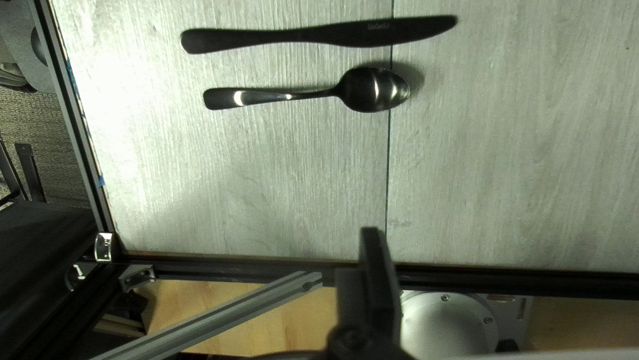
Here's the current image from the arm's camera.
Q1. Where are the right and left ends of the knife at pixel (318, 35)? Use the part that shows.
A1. (456, 28) and (181, 41)

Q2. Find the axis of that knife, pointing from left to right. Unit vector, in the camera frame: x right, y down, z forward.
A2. x=0.99, y=0.00, z=-0.17

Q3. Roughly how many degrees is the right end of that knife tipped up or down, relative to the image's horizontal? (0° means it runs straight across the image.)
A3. 3 degrees up

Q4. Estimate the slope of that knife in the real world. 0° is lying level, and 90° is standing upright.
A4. 0 degrees

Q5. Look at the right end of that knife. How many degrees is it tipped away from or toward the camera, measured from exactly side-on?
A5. 10 degrees toward the camera

